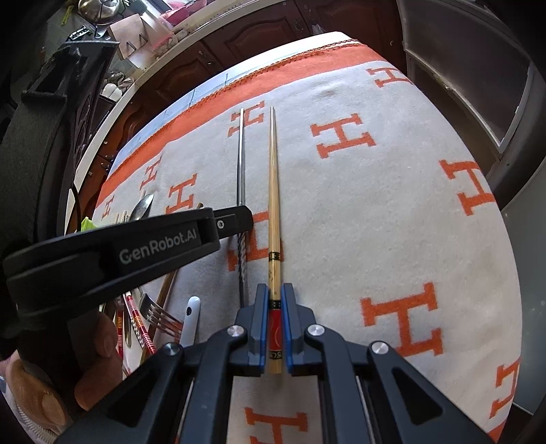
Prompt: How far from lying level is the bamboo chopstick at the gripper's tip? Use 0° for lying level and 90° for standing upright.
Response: 3 deg

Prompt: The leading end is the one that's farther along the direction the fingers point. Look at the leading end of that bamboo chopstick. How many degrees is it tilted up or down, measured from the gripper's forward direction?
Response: 51 deg up

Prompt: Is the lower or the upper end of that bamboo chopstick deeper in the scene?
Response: upper

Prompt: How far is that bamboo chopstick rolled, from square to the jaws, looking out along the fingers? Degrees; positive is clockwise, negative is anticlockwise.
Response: -1

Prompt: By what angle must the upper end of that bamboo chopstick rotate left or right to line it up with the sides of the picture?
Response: turn it 1 deg right

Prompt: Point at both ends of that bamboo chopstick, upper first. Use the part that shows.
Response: x=272, y=106 and x=275, y=373

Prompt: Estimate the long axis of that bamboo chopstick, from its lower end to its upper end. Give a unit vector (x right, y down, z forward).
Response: x=-0.01, y=-0.89, z=0.46

